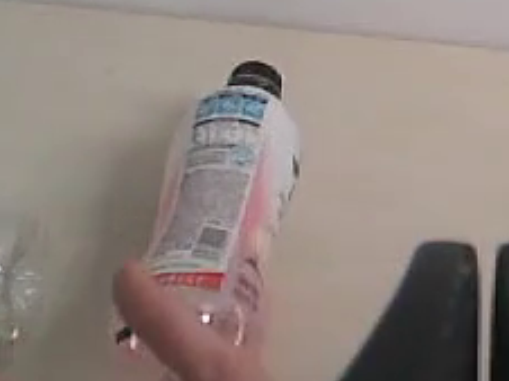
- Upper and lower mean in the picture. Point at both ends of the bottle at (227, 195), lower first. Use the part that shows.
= (195, 337) and (257, 61)
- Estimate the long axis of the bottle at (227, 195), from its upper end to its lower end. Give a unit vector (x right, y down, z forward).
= (-0.12, 0.69, -0.72)
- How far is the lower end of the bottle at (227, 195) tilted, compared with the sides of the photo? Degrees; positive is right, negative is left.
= -13
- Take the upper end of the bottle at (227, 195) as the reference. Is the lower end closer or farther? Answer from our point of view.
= closer
